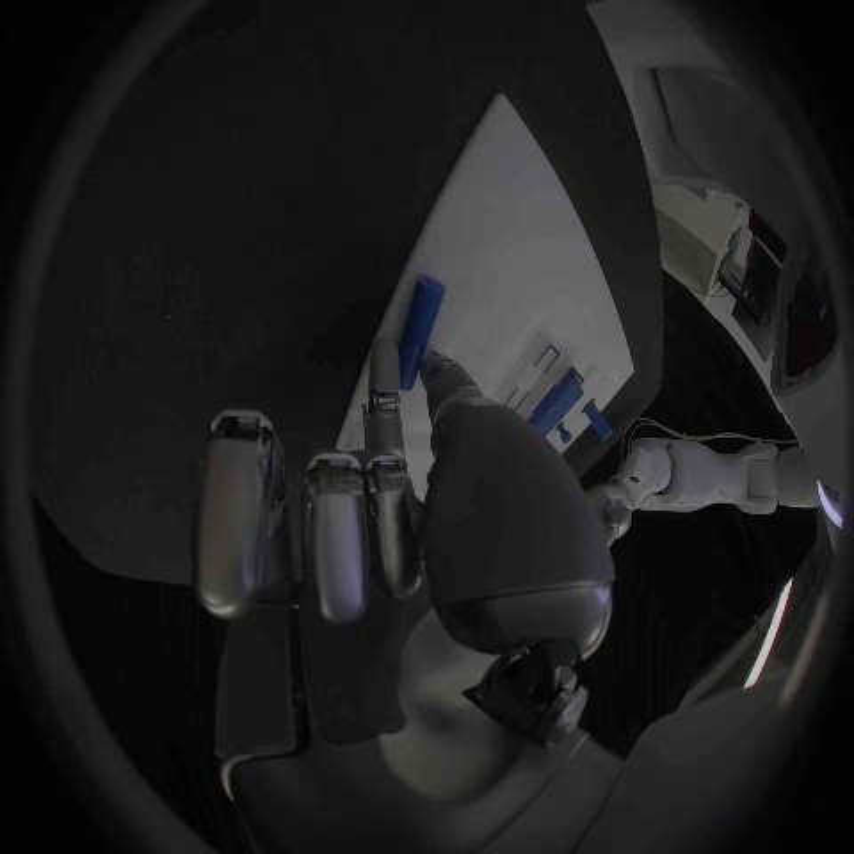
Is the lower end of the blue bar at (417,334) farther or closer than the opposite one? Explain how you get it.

Ends: lower (403,390); upper (432,278)
Axis, upper to lower (right, down, forward): x=-0.30, y=0.69, z=0.66
Result: farther

